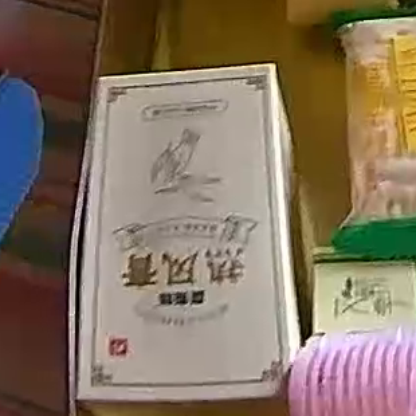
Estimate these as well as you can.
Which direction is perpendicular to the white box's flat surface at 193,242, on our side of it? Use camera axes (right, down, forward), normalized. x=-0.20, y=-0.43, z=-0.88
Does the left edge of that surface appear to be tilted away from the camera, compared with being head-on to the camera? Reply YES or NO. YES
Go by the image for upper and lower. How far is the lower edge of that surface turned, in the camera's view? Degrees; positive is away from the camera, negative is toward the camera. -24
